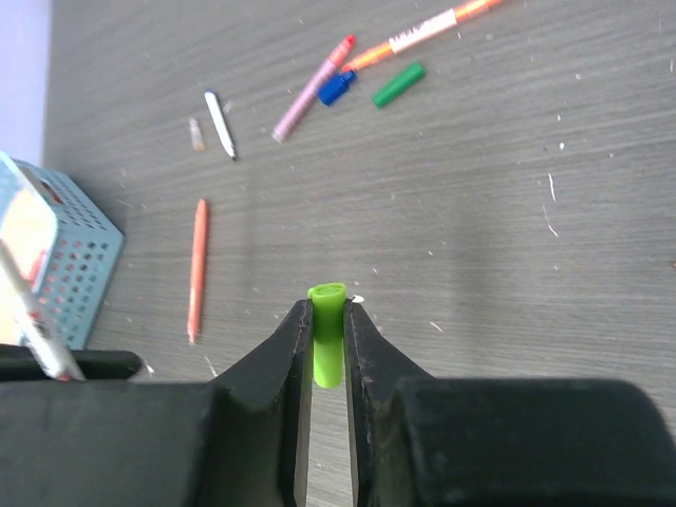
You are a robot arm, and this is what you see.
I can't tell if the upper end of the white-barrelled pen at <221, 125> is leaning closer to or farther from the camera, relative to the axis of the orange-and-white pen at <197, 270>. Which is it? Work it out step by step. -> Ends: upper <208, 89>; lower <233, 160>
Axis, lower to upper (right, down, forward): (-0.37, -0.88, 0.30)
Other ends: upper <203, 200>; lower <193, 342>
Other axis, lower to upper: (0.07, -1.00, 0.03)
Result: farther
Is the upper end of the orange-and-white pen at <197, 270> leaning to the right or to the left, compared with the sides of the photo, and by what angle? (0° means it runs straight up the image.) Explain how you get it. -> Ends: upper <203, 200>; lower <193, 342>
Result: 4° right
